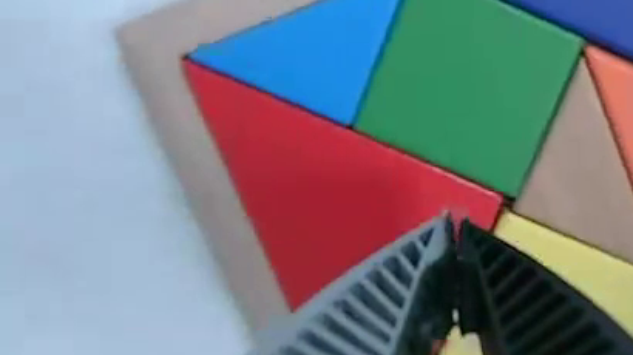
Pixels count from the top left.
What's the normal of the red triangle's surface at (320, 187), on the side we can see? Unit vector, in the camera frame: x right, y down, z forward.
x=-0.24, y=0.24, z=-0.94
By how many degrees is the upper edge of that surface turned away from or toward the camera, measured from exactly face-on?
15° toward
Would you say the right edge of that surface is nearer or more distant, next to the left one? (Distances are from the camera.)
Nearer
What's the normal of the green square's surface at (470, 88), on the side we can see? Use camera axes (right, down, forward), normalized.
x=-0.22, y=0.20, z=-0.96
